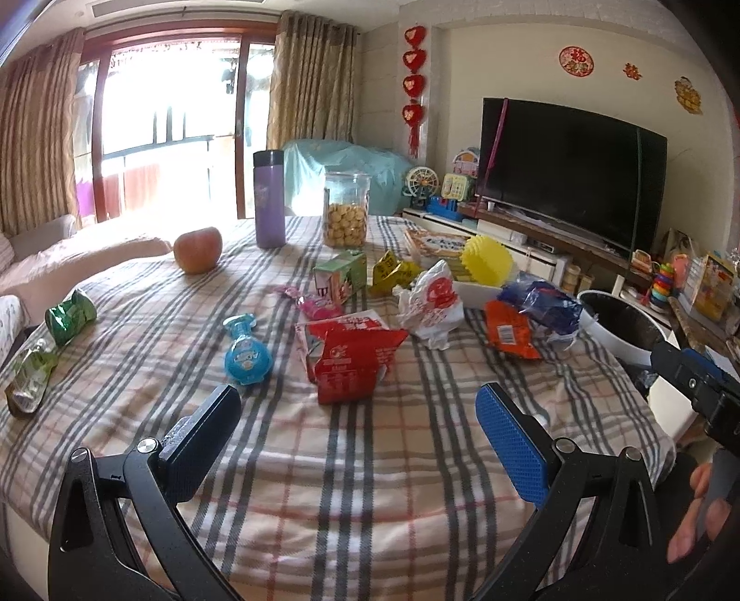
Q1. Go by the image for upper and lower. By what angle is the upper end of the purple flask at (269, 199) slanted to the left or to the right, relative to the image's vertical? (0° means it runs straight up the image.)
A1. 1 degree left

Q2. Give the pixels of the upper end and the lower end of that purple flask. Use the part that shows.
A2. (269, 149) and (270, 249)

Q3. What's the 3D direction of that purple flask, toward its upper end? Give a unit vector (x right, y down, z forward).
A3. (0.06, -0.91, -0.41)

